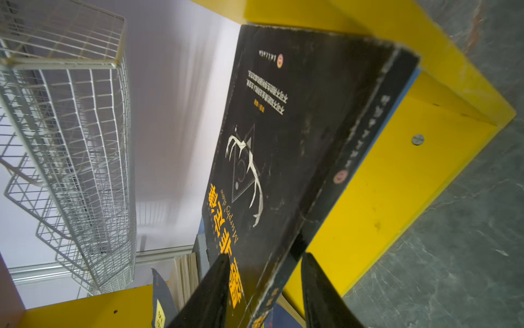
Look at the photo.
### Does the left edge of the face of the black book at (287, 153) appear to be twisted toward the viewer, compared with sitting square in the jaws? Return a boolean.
False

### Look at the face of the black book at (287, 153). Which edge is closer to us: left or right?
The right edge.

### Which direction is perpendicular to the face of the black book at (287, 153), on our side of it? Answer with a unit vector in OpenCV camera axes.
x=-0.87, y=-0.06, z=-0.49

